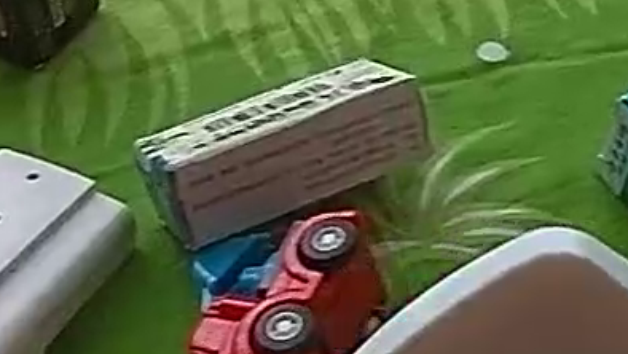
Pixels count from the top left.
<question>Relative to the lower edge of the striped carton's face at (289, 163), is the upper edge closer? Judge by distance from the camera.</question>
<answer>Yes</answer>
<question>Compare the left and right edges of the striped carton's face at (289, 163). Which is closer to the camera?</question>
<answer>The left edge</answer>
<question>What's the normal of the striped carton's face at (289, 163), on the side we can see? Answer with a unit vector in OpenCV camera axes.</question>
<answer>x=0.40, y=0.26, z=-0.88</answer>
